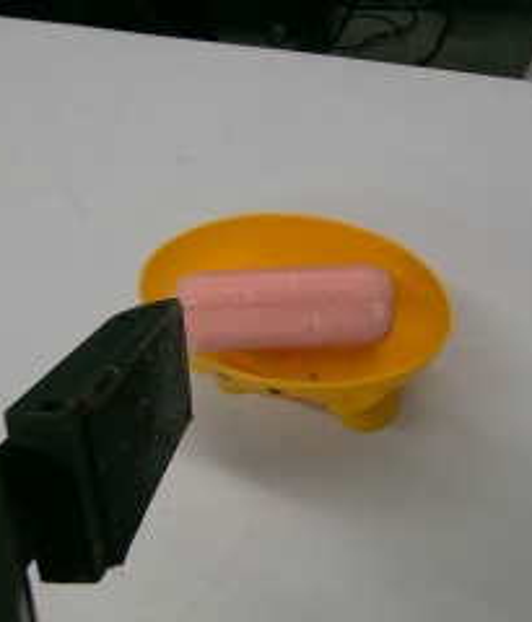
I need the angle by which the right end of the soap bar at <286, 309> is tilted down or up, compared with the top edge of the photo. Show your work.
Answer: Ends: right <393, 304>; left <176, 314>
Result: 3 deg up
